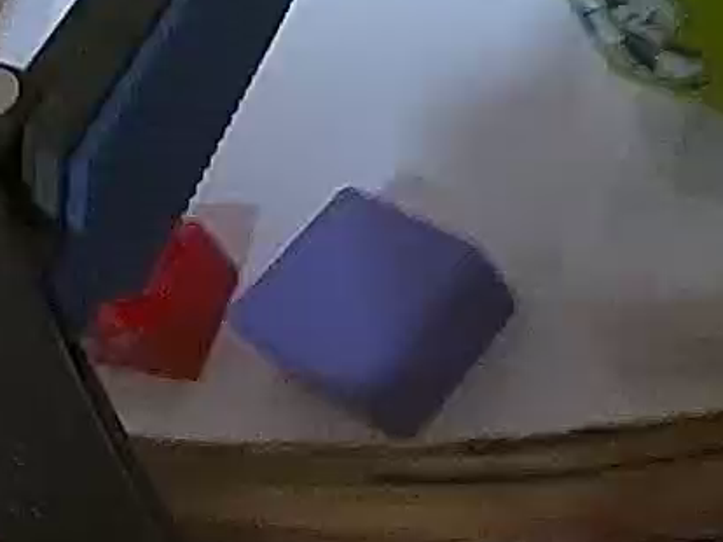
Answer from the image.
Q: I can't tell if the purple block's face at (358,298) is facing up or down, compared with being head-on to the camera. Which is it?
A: up
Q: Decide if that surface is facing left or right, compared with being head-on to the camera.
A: left
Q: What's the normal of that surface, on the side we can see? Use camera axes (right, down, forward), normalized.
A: (-0.43, -0.54, -0.73)
